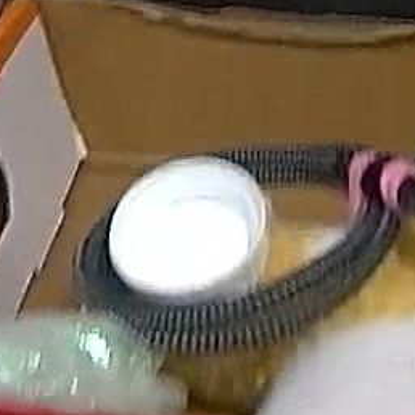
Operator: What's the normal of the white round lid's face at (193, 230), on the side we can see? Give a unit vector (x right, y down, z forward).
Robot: [-0.18, -0.60, -0.78]
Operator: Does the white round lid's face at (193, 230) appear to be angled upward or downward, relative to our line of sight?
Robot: Up
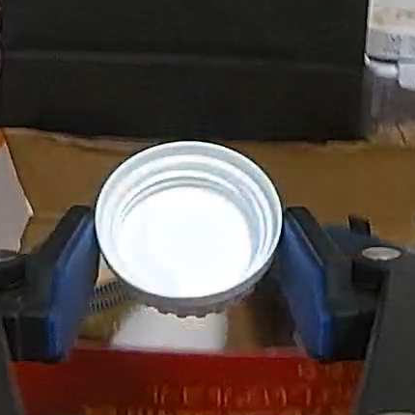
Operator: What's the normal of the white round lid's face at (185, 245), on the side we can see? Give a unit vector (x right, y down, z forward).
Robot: [0.07, -0.45, -0.89]
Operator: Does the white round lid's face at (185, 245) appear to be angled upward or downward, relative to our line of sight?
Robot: Up
